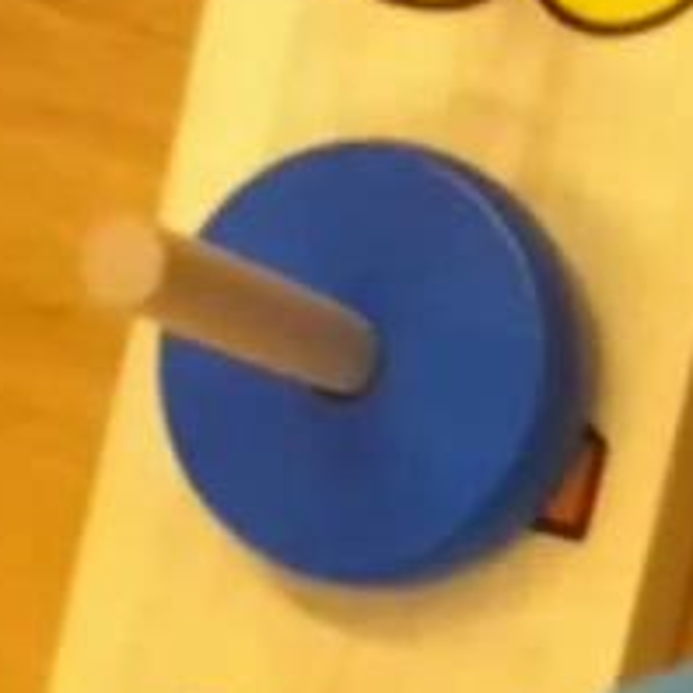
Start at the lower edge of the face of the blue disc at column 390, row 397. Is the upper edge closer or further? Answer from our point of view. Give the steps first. Normal (right, down, forward): (-0.46, -0.16, -0.88)
Result: further
